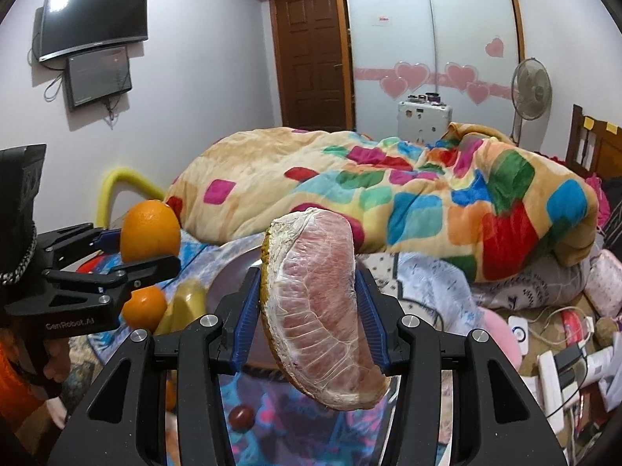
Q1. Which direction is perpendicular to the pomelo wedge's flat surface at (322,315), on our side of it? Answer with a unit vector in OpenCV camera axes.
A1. [0.34, -0.47, -0.82]

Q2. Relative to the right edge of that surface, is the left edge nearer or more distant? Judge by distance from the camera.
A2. Nearer

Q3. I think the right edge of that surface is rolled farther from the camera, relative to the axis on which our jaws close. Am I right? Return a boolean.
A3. True

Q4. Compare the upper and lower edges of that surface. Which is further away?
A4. The upper edge

